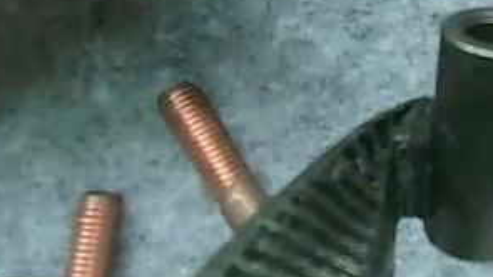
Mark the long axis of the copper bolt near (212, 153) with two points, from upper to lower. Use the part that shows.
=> (172, 87) and (252, 218)
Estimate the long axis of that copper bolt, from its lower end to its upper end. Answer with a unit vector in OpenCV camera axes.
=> [-0.52, -0.84, 0.16]
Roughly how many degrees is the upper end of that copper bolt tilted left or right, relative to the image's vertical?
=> left by 32°
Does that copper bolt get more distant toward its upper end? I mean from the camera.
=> yes
